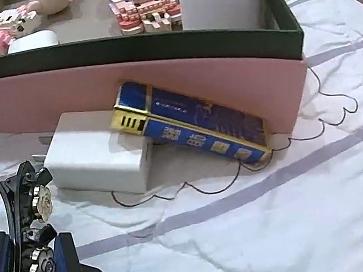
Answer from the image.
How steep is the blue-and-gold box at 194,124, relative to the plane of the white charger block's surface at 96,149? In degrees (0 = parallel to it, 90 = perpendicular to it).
22 degrees

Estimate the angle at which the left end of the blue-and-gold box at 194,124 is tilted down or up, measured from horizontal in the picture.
16 degrees up

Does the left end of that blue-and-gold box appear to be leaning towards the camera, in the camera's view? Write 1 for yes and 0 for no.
1

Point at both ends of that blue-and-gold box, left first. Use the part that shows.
115,104 and 271,148

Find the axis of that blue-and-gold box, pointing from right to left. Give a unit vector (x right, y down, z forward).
[-0.95, -0.23, -0.22]

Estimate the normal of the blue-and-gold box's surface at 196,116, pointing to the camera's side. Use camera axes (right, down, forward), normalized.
[0.32, -0.51, -0.79]

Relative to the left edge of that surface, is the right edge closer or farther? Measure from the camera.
Farther

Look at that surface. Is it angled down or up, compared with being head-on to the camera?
Up

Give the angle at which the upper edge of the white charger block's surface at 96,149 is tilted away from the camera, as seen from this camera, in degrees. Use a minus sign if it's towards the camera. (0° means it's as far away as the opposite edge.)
37

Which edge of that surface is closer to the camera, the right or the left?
The right edge

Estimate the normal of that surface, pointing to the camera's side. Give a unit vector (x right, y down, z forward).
[-0.07, -0.62, -0.78]

